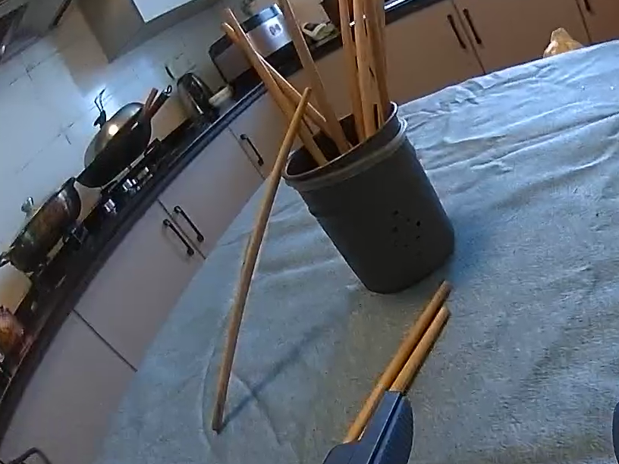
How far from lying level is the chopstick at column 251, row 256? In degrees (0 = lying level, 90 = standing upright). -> 33°
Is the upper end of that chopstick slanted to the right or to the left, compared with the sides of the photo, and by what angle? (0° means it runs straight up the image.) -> right by 15°
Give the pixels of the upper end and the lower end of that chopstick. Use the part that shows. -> column 310, row 86 and column 216, row 433
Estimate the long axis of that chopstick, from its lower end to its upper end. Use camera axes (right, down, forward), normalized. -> [0.30, -0.96, -0.01]
